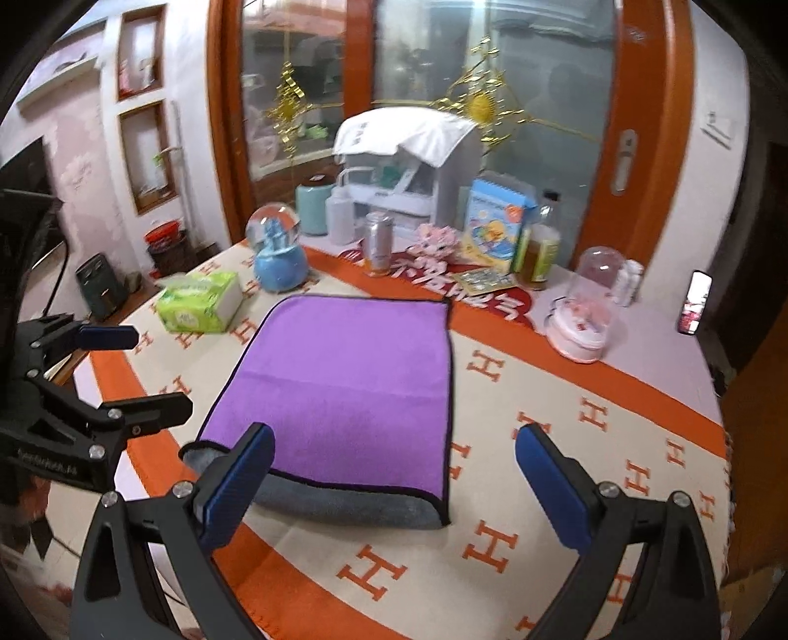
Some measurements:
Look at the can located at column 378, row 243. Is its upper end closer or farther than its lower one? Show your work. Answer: Ends: upper column 379, row 211; lower column 377, row 276
Axis, lower to upper (right, down, forward): x=0.05, y=-0.84, z=-0.53
Result: closer
